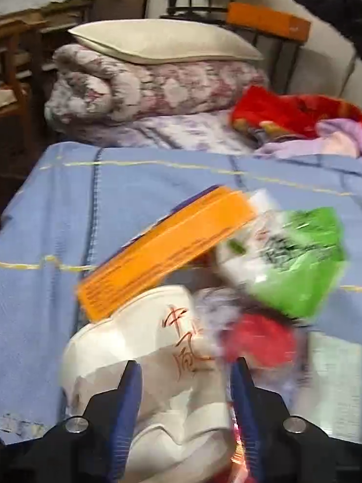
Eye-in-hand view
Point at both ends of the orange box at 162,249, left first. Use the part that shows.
80,308 and 246,194
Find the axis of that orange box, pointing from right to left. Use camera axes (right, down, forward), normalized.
x=-0.80, y=0.55, z=-0.24
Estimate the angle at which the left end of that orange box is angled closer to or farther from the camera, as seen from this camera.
11 degrees closer
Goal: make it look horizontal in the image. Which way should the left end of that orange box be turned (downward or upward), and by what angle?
turn it 35 degrees up
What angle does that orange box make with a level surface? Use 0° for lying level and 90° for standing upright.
17 degrees
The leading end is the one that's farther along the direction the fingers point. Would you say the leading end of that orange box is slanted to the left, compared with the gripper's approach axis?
no
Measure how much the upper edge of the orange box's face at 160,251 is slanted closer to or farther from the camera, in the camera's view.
35 degrees farther
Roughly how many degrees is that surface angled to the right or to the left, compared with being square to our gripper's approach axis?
13 degrees left
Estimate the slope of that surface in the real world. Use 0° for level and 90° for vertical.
18 degrees
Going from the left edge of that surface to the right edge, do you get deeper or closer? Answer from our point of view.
closer
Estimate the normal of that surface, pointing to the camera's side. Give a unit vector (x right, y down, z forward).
x=-0.18, y=-0.58, z=-0.80
